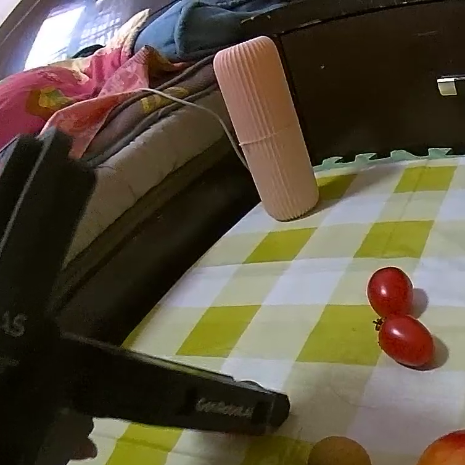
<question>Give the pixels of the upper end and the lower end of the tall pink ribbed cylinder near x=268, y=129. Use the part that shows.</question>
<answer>x=241, y=43 and x=297, y=216</answer>
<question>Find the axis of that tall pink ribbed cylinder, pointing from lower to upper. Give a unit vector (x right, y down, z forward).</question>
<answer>(-0.39, -0.84, -0.37)</answer>
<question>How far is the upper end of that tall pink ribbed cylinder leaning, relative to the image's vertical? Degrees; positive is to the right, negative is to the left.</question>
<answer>-18</answer>
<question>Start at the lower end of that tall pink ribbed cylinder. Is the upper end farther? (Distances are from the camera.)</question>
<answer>No</answer>
